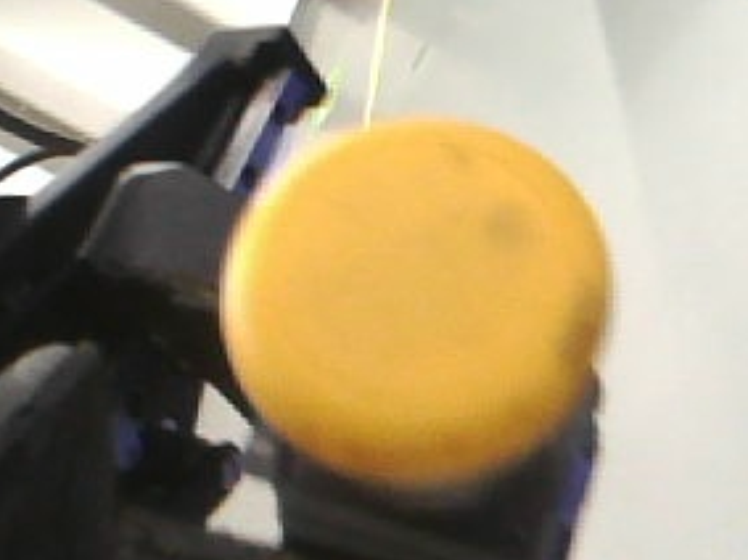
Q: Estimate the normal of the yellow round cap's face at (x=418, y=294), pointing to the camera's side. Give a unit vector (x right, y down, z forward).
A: x=-0.09, y=-0.45, z=-0.89
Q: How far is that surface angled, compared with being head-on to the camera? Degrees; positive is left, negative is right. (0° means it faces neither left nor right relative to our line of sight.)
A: 4
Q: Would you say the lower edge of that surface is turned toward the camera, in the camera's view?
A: yep
